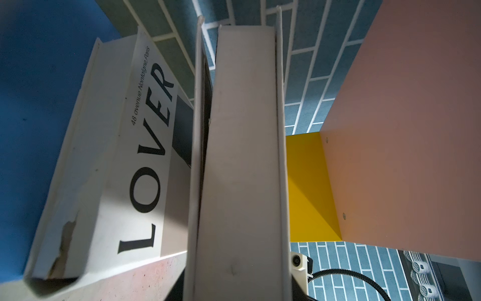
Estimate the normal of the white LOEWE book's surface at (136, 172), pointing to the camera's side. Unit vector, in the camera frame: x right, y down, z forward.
[0.98, -0.10, -0.15]
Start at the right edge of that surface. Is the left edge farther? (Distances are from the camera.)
No
